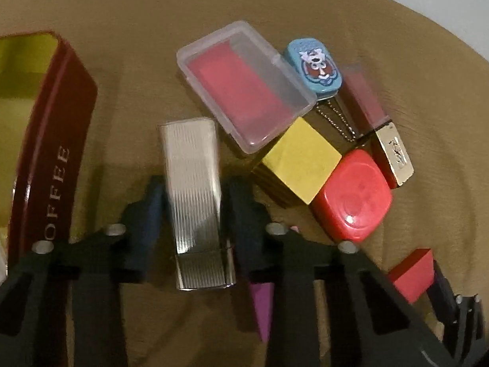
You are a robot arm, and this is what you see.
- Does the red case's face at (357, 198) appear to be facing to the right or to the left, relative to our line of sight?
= right
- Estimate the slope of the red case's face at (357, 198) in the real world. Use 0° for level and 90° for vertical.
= 0°
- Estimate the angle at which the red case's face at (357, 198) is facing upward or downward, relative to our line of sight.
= up by 6°
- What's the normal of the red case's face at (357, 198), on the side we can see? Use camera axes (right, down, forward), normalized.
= x=0.14, y=-0.13, z=-0.98
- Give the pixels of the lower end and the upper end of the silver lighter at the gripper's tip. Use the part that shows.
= (206, 290) and (185, 119)
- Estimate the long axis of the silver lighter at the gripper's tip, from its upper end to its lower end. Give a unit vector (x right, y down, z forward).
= x=0.16, y=0.99, z=-0.05
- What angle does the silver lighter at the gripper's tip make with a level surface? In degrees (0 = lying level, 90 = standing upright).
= 3°
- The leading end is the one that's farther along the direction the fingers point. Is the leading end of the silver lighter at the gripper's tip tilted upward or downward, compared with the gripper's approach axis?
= up
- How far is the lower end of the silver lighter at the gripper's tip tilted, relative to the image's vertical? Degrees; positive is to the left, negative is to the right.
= -7
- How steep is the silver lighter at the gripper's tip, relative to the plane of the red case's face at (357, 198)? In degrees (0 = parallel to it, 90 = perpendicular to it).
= 3°
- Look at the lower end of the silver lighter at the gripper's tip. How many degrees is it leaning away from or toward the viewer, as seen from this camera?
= 0°
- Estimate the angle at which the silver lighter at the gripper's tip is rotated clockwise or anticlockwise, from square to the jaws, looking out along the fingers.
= anticlockwise by 9°
